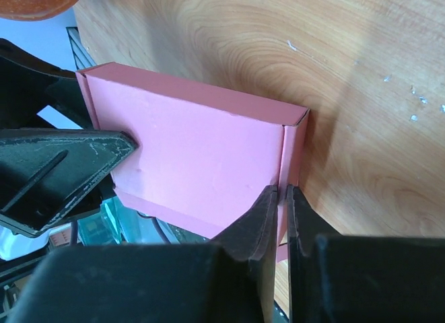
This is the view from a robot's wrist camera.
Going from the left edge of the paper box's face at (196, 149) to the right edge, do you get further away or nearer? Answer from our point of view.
Nearer
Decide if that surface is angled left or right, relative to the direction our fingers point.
Left
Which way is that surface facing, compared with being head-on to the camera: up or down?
Down
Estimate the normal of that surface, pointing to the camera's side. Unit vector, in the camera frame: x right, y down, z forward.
x=-0.50, y=0.48, z=-0.72
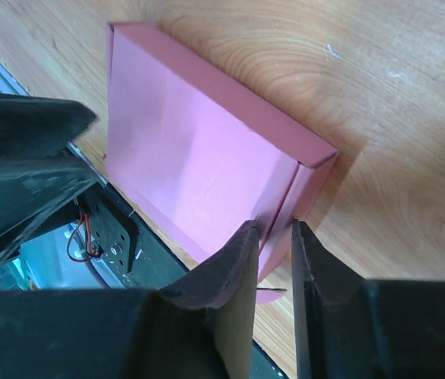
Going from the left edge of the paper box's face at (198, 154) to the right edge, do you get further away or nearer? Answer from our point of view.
Nearer
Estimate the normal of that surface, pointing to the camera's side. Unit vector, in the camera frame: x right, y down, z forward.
x=-0.68, y=0.31, z=-0.67
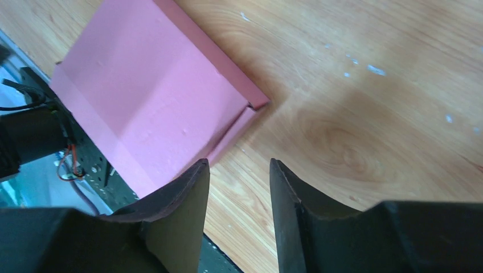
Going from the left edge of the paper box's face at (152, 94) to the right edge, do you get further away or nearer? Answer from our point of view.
Nearer
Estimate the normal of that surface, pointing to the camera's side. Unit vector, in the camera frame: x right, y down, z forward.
x=-0.38, y=0.14, z=-0.91
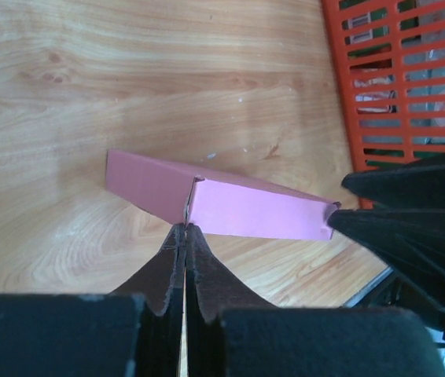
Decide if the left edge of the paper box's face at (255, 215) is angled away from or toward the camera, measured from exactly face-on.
Toward the camera
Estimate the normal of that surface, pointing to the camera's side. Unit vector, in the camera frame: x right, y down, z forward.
x=0.68, y=0.12, z=-0.72
